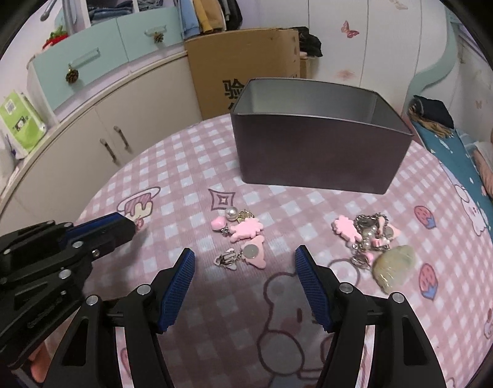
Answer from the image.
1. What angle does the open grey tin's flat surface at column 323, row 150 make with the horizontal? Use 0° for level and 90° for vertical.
90°.
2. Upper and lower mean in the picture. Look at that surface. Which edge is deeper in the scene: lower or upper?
The lower edge.
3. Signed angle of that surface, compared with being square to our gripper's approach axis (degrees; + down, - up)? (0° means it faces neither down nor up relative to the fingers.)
40
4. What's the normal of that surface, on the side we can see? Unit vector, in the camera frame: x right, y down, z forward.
x=-0.17, y=0.76, z=-0.62
